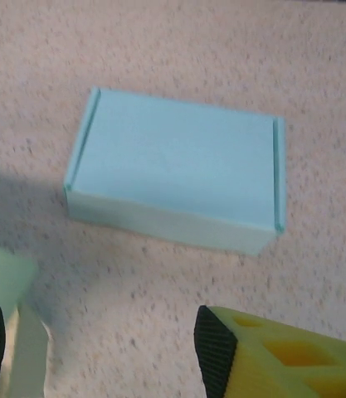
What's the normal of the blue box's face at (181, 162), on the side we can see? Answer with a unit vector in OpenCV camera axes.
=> [0.19, -0.46, -0.87]
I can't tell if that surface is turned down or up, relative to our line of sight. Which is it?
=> up
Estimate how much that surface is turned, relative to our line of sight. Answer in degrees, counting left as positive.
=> -14
